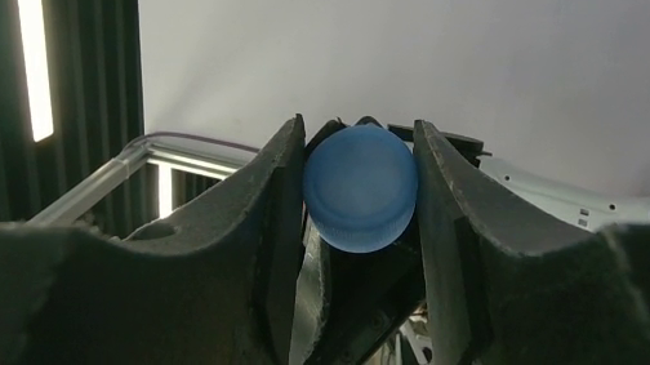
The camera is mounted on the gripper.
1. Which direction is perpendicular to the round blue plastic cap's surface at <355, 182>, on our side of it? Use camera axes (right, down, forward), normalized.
x=-0.14, y=-0.30, z=-0.94
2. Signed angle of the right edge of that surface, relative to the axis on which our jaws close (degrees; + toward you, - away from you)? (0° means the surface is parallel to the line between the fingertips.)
3
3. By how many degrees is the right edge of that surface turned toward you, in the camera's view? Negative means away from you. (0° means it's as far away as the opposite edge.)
5
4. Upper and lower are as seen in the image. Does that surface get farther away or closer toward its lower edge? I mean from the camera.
Closer
